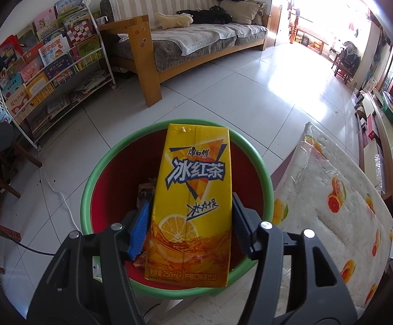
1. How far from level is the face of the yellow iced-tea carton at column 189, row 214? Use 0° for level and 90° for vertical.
3 degrees
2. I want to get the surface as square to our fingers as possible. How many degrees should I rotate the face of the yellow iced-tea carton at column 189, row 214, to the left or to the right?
turn it to the right by 1 degree
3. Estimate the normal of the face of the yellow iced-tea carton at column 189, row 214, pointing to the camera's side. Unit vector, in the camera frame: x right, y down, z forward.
[0.02, -0.44, -0.90]
